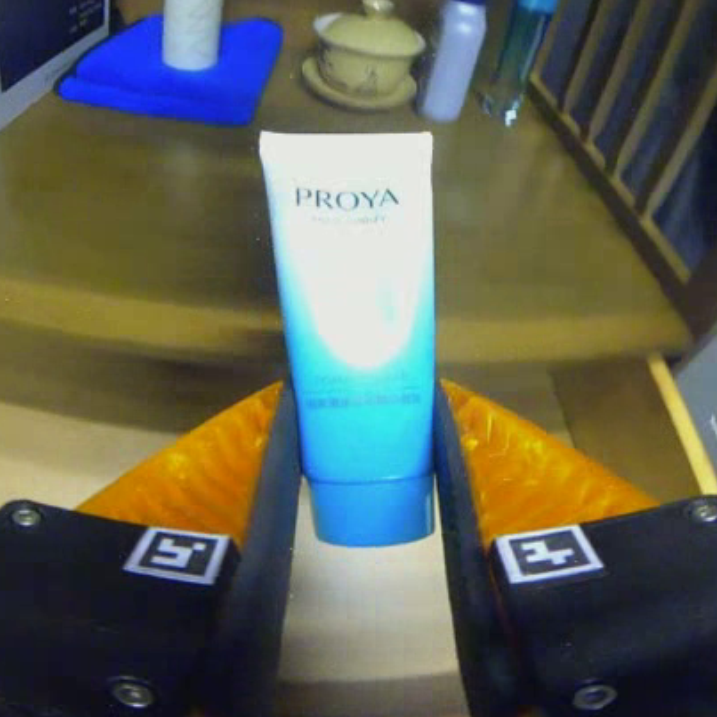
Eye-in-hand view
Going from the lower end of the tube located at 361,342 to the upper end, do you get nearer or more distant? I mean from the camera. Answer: Nearer.
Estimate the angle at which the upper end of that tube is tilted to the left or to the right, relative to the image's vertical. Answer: 2 deg left.
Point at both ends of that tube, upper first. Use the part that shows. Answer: 352,131 and 370,548
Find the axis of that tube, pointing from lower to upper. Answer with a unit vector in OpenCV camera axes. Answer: (-0.04, -0.96, -0.26)
